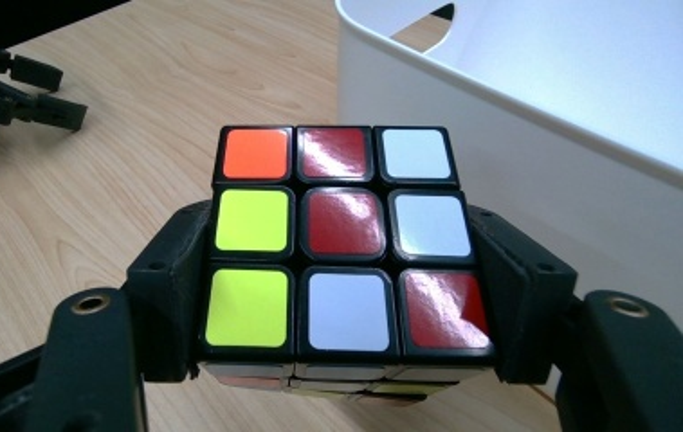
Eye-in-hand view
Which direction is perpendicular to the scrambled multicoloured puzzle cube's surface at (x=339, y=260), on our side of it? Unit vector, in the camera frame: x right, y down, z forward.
[0.09, -0.49, -0.87]

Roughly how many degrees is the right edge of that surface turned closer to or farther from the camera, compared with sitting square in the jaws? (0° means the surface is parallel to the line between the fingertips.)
1° closer

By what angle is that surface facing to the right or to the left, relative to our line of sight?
5° right

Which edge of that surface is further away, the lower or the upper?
upper

